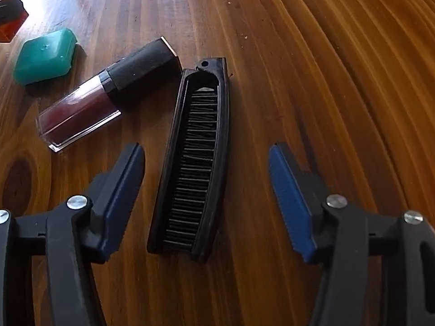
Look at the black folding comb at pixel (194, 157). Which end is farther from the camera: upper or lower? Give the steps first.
Ends: upper (210, 55); lower (178, 258)
Axis, lower to upper (right, down, forward): [0.10, -0.93, 0.35]
Result: Upper
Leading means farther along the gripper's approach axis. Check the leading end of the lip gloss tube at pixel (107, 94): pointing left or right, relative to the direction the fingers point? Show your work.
Ends: right (174, 51); left (42, 139)
Axis, left to right (right, down, forward): [0.82, -0.57, 0.03]
Fingers: [-0.04, -0.54, 0.84]
Result: Right
